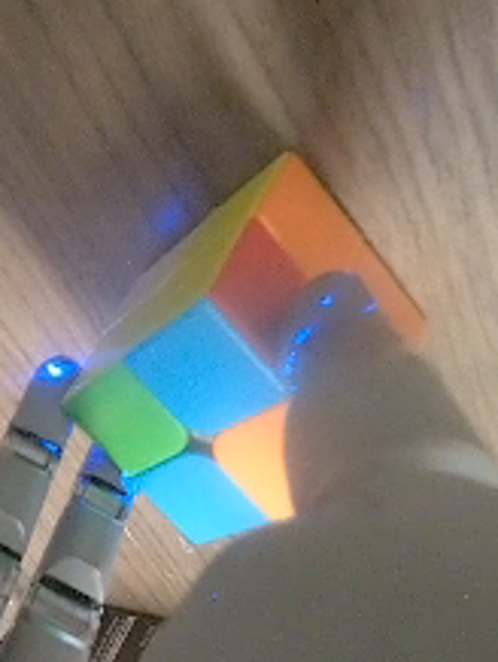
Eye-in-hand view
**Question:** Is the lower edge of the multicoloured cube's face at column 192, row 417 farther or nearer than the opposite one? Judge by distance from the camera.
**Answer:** Farther.

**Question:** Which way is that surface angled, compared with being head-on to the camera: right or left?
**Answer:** Left.

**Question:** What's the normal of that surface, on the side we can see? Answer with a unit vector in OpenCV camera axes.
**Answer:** (-0.20, 0.56, -0.80)

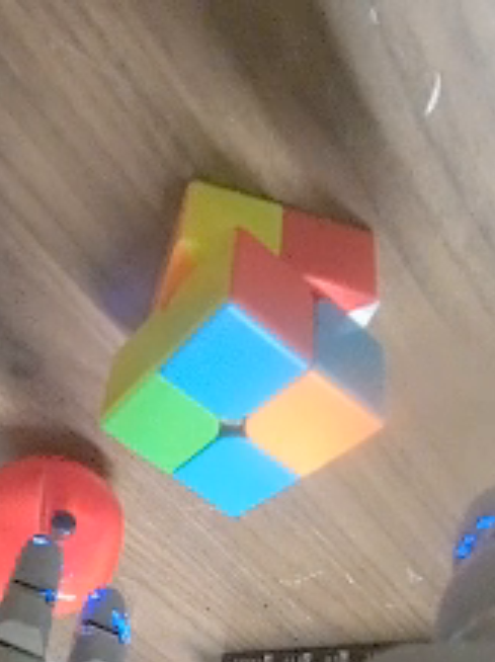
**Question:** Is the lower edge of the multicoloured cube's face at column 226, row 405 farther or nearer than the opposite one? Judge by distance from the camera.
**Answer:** Farther.

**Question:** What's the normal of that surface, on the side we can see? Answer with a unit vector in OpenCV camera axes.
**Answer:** (-0.05, 0.61, -0.79)

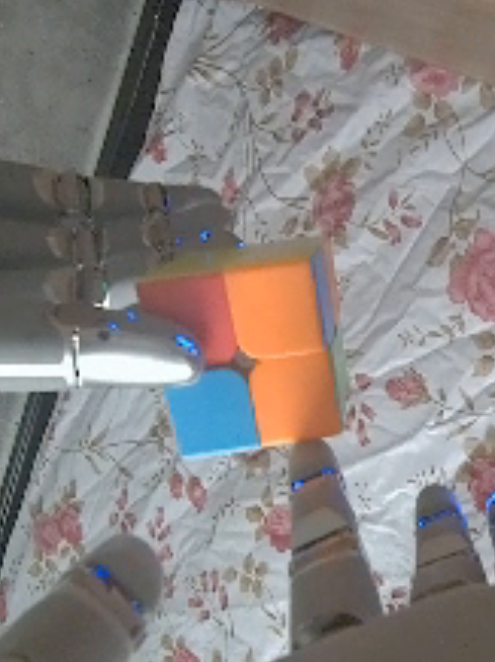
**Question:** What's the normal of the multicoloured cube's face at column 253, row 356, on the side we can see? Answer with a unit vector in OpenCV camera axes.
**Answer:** (-0.30, 0.29, -0.91)

